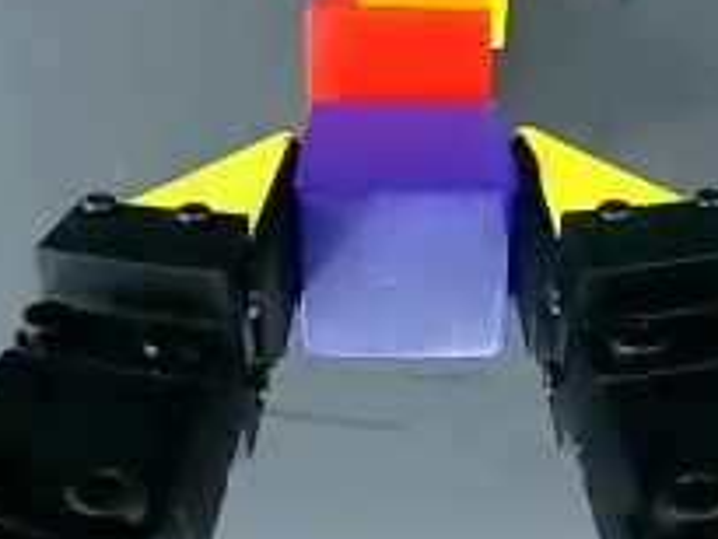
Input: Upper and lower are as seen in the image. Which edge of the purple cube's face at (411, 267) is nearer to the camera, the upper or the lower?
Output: Upper.
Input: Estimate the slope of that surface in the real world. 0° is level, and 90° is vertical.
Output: 4 degrees.
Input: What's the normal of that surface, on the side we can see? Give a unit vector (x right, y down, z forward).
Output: [-0.09, 0.58, -0.81]
